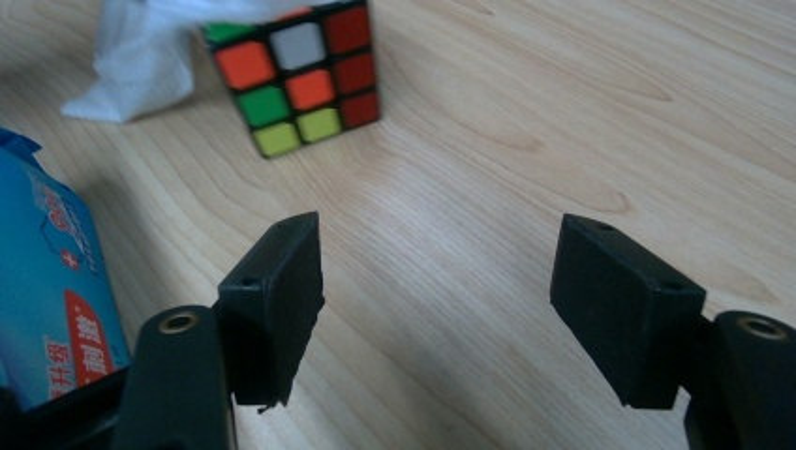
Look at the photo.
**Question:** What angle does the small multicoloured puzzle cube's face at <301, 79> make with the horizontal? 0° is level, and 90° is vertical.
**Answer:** 79 degrees

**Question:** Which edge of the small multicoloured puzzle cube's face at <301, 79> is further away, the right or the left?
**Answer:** right

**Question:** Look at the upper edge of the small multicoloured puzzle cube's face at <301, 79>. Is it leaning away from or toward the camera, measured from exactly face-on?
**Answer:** toward

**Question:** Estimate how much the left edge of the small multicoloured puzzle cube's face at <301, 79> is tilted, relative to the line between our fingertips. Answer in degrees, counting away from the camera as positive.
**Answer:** -22

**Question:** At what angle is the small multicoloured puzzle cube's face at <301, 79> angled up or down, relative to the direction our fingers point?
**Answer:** down by 28 degrees

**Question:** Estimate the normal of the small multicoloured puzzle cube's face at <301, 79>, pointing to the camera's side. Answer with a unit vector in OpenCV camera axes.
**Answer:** x=0.38, y=0.66, z=-0.65

